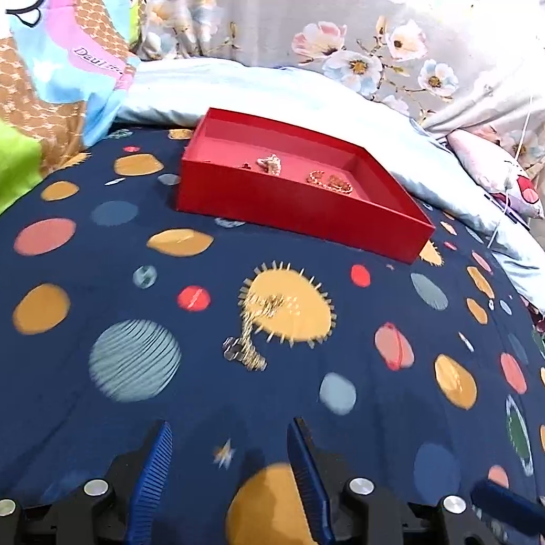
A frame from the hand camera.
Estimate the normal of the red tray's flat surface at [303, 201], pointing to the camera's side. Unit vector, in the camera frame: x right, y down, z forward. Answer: (0.05, 0.66, -0.75)
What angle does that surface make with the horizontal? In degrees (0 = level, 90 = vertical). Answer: 89 degrees
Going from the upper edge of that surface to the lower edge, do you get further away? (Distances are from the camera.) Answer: yes
